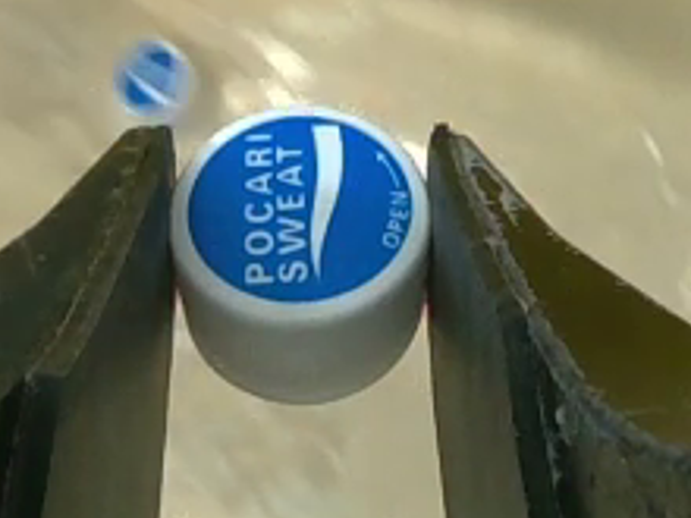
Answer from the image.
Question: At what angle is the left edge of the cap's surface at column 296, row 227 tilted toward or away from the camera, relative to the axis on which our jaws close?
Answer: 2° away from the camera.

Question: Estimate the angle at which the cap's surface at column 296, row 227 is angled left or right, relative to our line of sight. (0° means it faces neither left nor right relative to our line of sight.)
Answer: 3° left.

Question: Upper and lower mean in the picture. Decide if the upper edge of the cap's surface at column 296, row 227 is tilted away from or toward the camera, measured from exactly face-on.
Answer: Away from the camera.

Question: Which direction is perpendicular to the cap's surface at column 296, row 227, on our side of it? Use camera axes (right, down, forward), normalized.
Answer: x=-0.02, y=-0.53, z=-0.85

